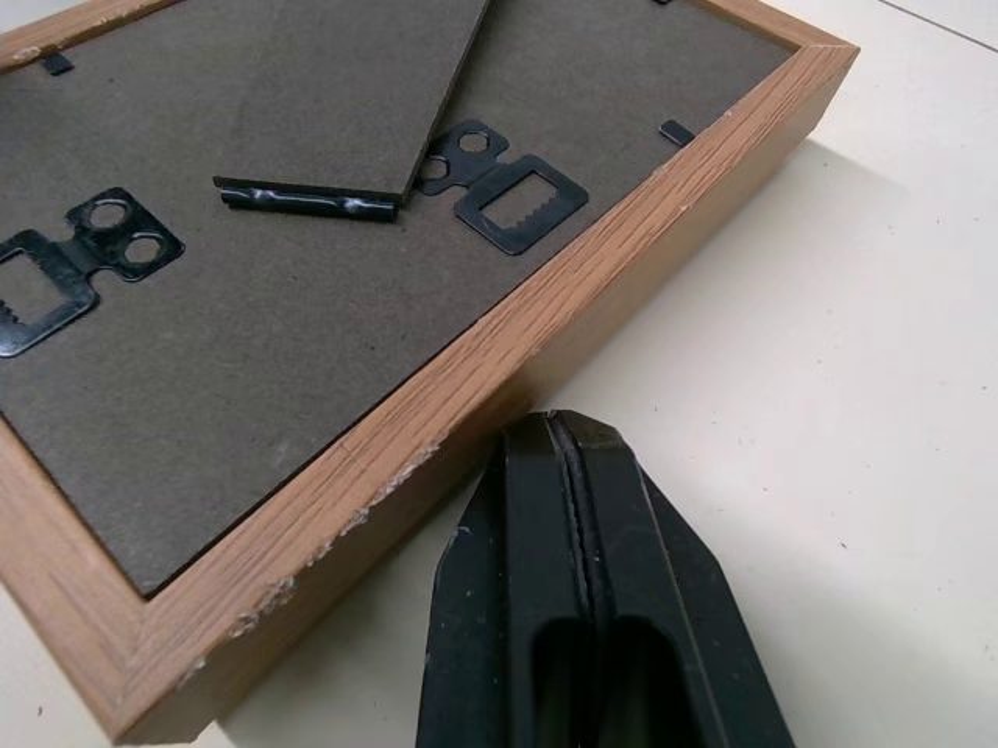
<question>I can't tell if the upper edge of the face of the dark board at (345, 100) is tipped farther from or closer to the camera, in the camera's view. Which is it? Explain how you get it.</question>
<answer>Normal (right, down, forward): [0.05, -0.50, -0.86]
Result: farther from the camera</answer>
